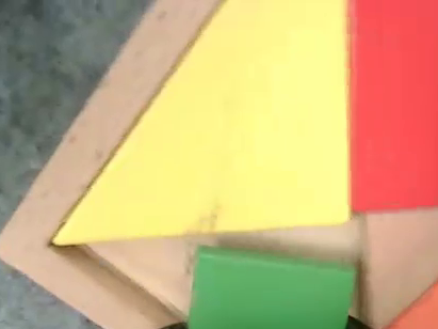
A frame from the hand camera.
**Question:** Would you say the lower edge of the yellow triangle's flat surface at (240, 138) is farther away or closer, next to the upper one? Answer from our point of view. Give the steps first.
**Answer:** Normal (right, down, forward): [-0.06, 0.20, -0.98]
Result: Farther away

